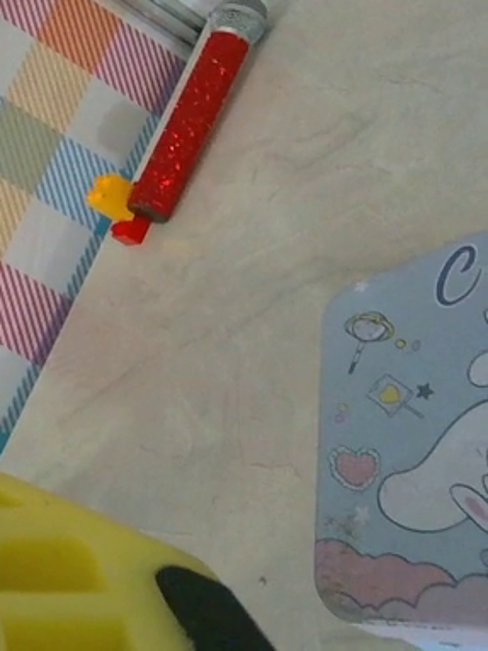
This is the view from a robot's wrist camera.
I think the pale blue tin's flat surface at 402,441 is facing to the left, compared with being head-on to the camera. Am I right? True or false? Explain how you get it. Normal (right, down, forward): [-0.70, -0.42, -0.57]
Result: true
